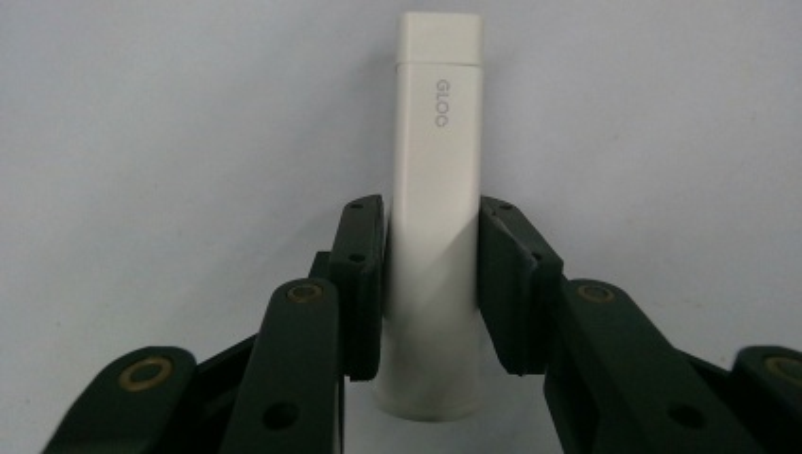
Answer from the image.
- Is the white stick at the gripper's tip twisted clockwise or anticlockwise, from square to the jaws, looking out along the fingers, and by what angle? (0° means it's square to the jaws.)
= 1 deg clockwise
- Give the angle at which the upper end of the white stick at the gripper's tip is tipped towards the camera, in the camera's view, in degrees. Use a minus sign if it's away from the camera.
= -4
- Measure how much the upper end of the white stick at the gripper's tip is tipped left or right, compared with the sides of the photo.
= 1 deg right
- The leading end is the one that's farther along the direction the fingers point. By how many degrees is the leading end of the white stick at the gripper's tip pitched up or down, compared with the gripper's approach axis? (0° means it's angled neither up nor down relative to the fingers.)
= 70 deg up
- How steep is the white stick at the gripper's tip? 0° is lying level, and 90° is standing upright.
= 3 deg
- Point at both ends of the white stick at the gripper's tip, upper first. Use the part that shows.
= (440, 13) and (430, 420)
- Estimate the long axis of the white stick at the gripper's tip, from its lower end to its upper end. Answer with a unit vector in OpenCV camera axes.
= (0.03, -1.00, 0.03)
